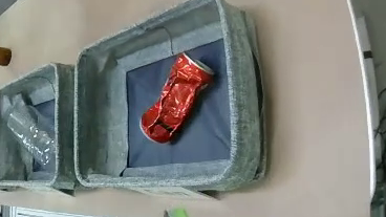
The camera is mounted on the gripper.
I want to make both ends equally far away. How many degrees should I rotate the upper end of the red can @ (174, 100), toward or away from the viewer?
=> Turn it 14° away from the viewer
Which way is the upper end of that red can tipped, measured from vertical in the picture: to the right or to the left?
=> Right
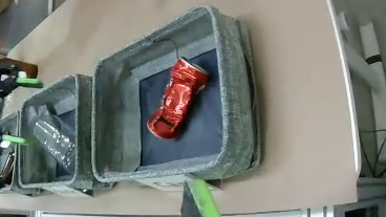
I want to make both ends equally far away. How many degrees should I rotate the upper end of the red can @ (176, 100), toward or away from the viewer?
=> Turn it 17° away from the viewer
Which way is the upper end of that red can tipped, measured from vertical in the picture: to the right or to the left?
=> Right
